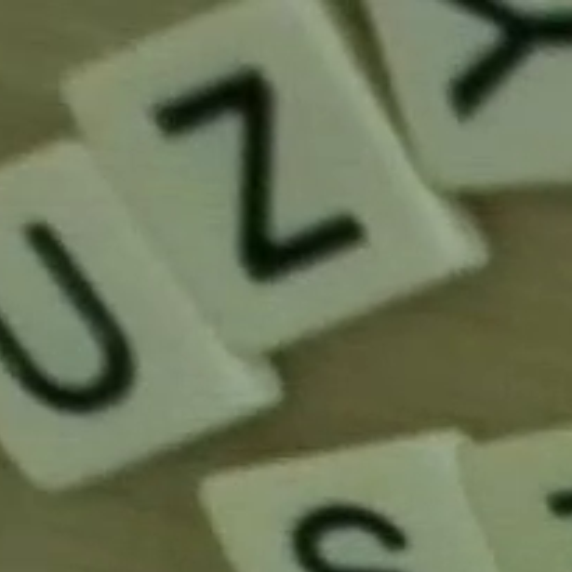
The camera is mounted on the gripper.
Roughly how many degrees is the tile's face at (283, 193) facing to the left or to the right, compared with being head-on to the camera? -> 32 degrees left
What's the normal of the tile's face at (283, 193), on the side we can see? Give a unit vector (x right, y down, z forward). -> [-0.52, 0.16, -0.84]
